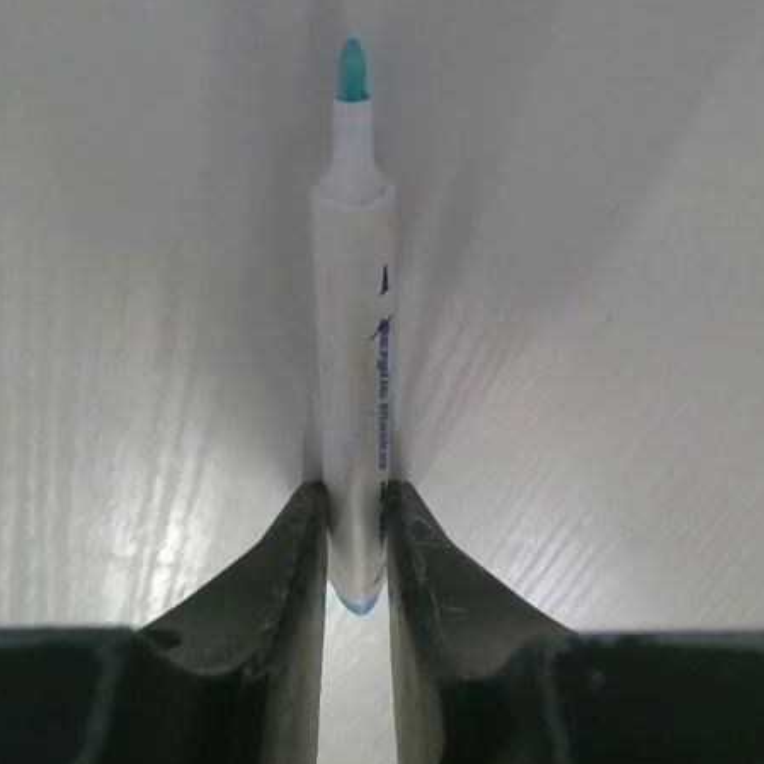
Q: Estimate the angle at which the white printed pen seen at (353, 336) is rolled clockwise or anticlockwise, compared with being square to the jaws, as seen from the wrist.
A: Clockwise by 1°
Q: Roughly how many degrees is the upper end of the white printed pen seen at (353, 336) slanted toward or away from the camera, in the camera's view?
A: Toward by 36°
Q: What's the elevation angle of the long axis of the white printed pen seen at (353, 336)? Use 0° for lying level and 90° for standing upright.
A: 1°
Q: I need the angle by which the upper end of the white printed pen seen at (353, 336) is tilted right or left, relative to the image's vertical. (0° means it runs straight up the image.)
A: 0°
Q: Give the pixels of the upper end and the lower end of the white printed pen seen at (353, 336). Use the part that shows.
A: (351, 39) and (354, 613)
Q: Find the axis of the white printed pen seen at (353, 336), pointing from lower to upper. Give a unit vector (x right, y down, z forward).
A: x=0.02, y=-0.82, z=-0.57
